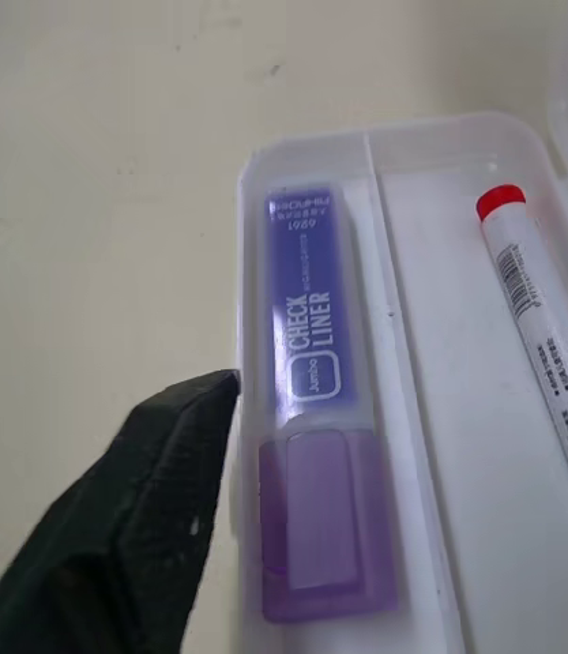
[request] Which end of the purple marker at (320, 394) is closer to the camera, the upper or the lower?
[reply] The lower end.
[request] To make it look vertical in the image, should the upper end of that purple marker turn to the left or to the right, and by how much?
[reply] Turn it 3 degrees to the right.
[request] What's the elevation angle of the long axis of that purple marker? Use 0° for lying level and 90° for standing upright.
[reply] 3 degrees.
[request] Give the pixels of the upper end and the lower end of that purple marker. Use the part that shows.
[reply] (309, 189) and (333, 617)
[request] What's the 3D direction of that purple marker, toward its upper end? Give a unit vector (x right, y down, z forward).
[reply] x=-0.02, y=-0.87, z=0.49
